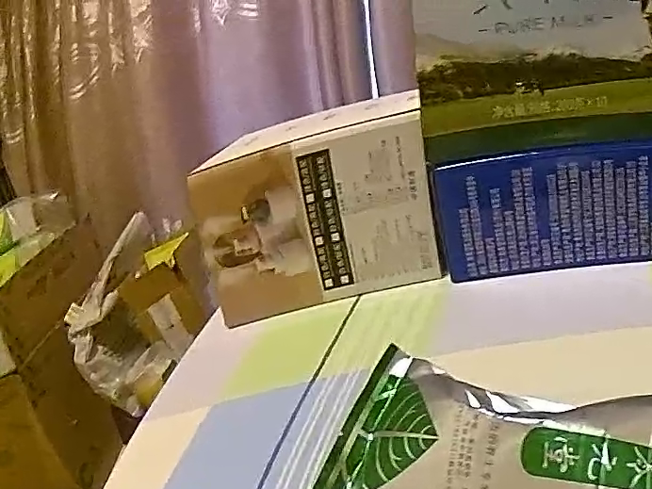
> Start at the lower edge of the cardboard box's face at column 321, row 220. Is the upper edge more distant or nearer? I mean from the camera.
nearer
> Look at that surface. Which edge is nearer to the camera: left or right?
the right edge
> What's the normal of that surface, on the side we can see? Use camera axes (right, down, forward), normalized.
x=-0.22, y=0.33, z=-0.92
